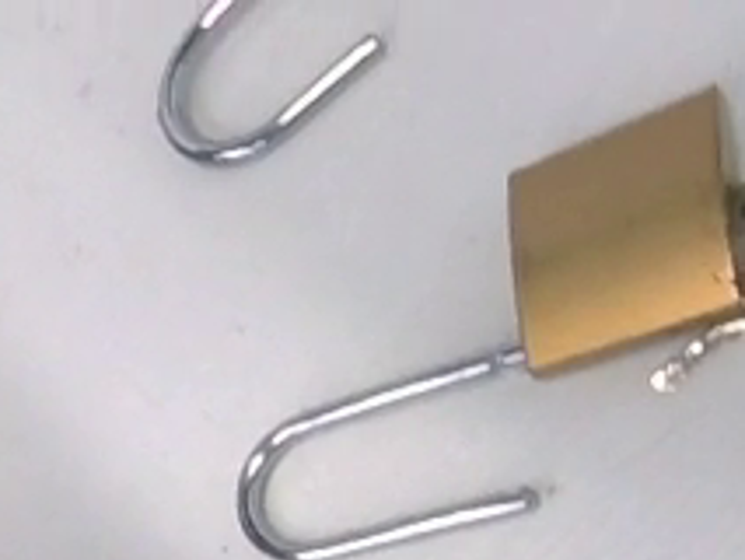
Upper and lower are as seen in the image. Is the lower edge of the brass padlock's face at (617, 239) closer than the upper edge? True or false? true
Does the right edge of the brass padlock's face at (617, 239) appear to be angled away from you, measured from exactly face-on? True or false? false
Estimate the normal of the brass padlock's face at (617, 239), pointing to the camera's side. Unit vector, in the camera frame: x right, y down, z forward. [-0.41, -0.37, -0.84]
